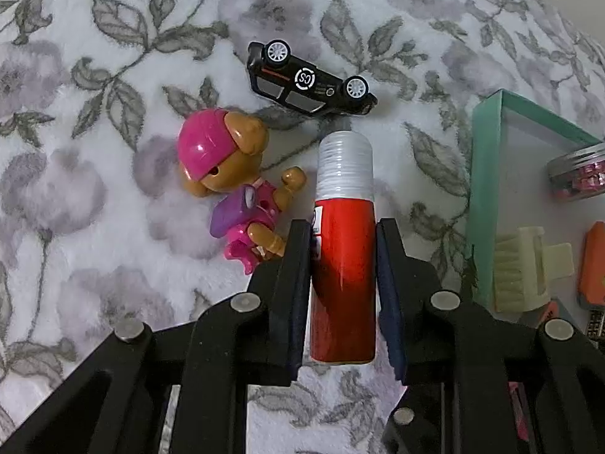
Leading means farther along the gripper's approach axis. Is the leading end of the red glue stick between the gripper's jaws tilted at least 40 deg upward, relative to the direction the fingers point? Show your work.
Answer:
Ends: upper (346, 131); lower (341, 363)
Axis, lower to upper (right, down, forward): (0.05, -0.99, 0.16)
Fingers: (0.08, -0.49, 0.87)
Result: yes
